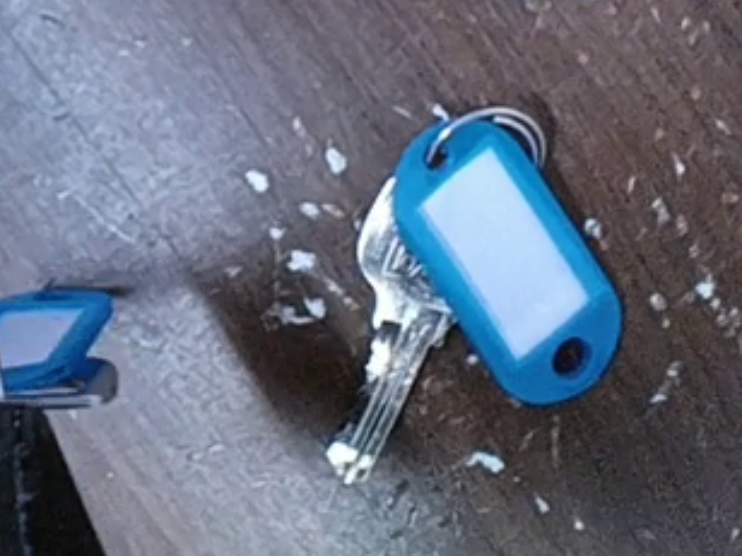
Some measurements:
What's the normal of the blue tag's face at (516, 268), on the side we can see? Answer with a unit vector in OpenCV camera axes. (0.06, 0.23, -0.97)
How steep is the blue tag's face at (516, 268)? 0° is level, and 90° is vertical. 9 degrees
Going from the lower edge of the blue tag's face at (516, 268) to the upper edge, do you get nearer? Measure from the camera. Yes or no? yes
